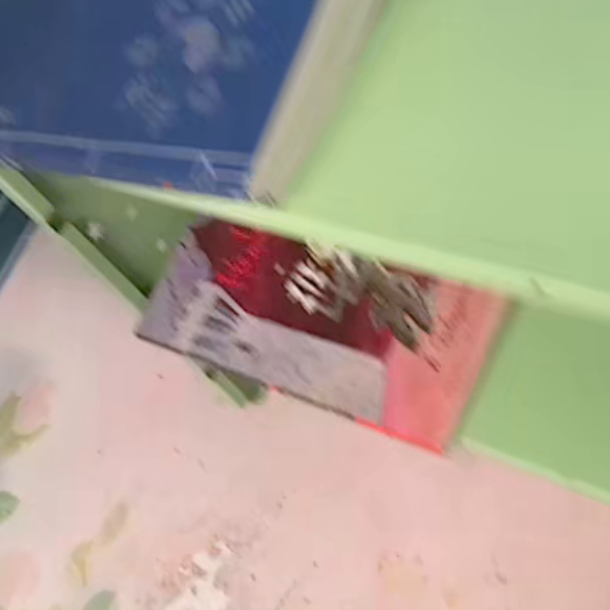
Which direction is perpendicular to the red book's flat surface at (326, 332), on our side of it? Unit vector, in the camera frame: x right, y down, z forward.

(-0.45, -0.46, -0.77)

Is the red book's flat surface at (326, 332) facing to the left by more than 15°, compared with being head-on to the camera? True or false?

true

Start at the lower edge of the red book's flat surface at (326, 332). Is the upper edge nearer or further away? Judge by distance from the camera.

further away

